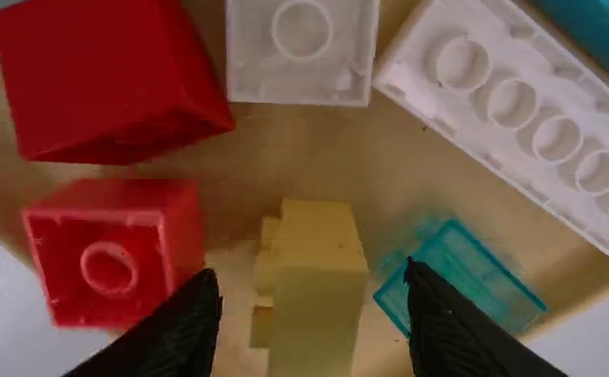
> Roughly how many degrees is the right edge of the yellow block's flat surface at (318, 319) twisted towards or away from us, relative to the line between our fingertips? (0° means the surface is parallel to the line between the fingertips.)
3° away from us
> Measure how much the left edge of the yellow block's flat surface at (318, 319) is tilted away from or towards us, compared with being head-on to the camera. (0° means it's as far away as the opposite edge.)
6° towards us
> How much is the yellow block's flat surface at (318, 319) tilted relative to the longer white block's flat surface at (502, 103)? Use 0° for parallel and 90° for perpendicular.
5°
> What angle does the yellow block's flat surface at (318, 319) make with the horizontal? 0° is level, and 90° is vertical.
1°
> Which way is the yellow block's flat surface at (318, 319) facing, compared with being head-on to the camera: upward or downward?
Downward
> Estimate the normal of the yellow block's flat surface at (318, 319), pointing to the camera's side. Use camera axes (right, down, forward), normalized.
[0.04, 0.39, -0.92]
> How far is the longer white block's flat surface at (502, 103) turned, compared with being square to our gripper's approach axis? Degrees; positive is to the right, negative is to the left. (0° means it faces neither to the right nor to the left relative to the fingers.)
0
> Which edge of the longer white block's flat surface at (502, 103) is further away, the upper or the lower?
The lower edge
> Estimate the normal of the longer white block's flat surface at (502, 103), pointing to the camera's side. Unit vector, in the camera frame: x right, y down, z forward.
[-0.02, 0.45, -0.89]
